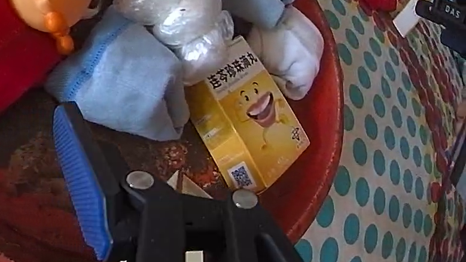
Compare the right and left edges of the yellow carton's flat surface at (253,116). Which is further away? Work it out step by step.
Normal (right, down, forward): [0.56, -0.36, -0.75]
Result: right
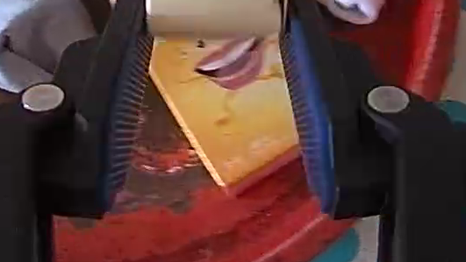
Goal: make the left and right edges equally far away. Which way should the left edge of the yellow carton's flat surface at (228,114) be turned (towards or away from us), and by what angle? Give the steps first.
Normal (right, down, forward): [-0.06, -0.23, -0.97]
Result: turn it towards us by 4°
